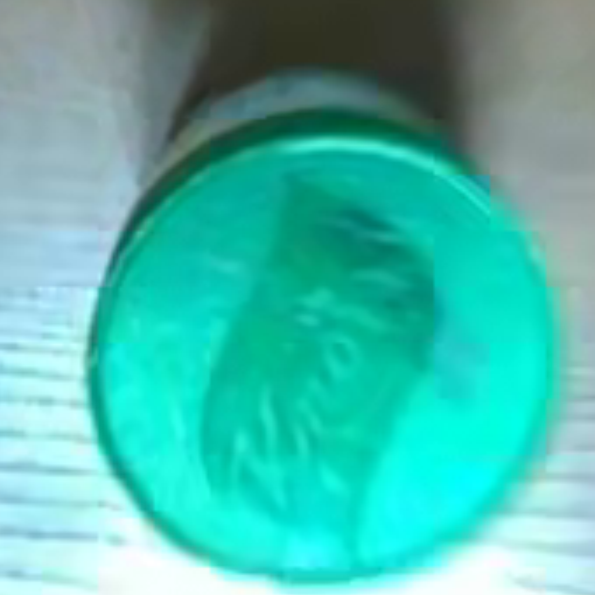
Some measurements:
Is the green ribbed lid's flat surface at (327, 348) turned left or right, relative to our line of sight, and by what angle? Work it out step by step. Normal (right, down, forward): [0.01, 0.28, -0.96]
Result: 2° right
